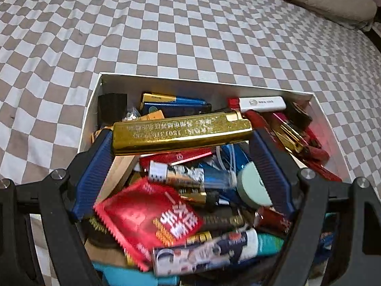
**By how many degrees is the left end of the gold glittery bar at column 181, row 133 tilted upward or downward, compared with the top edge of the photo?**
7° down

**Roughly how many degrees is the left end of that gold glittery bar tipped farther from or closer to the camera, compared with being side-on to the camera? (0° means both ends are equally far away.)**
2° closer

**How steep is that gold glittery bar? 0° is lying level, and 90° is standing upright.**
15°

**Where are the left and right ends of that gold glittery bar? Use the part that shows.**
column 111, row 140 and column 251, row 122

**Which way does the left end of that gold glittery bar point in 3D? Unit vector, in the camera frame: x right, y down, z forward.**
(-0.99, 0.14, -0.07)

